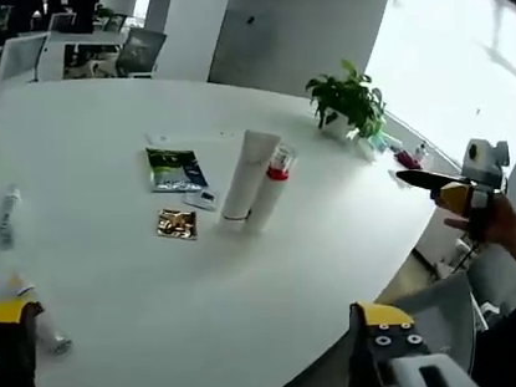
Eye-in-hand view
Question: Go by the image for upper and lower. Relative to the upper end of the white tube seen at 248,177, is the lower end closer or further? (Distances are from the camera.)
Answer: further

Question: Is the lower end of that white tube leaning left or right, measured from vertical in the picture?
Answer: left

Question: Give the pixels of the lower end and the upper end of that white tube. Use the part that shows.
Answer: 230,223 and 265,131

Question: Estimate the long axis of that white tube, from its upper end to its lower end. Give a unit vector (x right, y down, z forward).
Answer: [-0.33, 0.79, 0.52]

